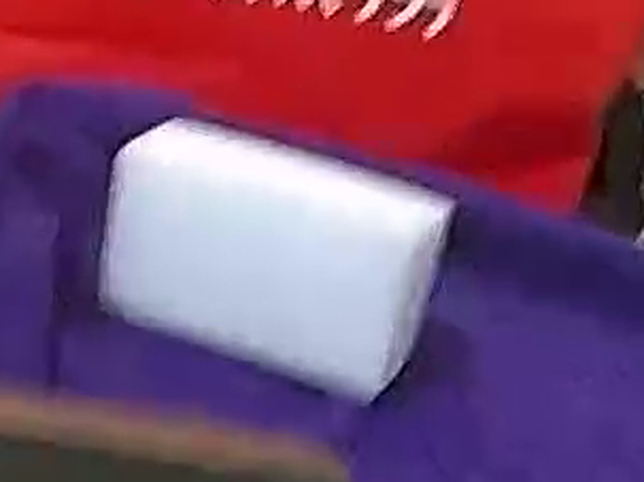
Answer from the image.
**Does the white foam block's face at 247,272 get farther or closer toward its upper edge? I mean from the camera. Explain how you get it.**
Normal (right, down, forward): (-0.31, 0.26, -0.91)
Result: Closer.

